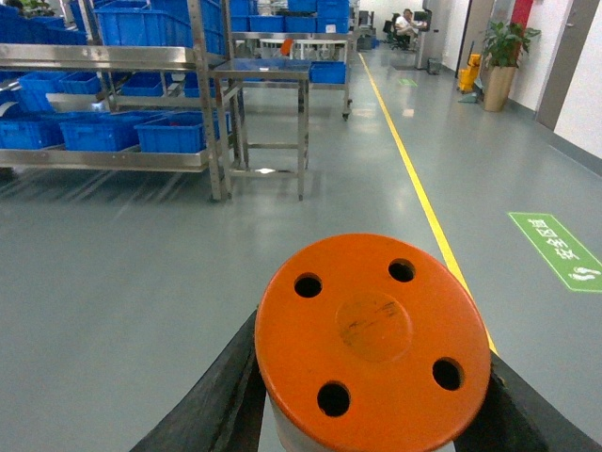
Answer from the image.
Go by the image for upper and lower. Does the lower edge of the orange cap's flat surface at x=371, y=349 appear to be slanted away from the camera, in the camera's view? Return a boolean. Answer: false
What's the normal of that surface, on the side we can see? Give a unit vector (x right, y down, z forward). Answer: (-0.01, -0.47, -0.88)
